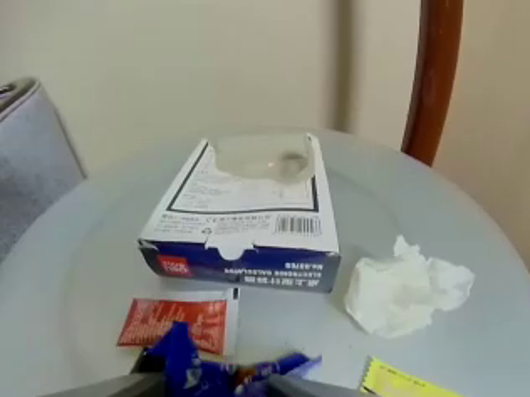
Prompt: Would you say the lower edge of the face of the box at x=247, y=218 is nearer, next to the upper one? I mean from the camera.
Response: yes

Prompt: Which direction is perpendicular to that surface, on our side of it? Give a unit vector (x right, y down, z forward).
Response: [-0.05, -0.81, -0.58]

